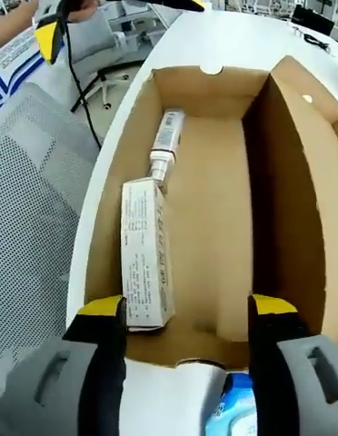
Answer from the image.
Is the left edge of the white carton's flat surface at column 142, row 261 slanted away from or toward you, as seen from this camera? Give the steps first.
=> Normal (right, down, forward): (-0.11, -0.33, -0.94)
Result: Away
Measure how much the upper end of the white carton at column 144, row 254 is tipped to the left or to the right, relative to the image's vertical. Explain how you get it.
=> Ends: upper column 143, row 178; lower column 151, row 329
Result: Left by 3 deg
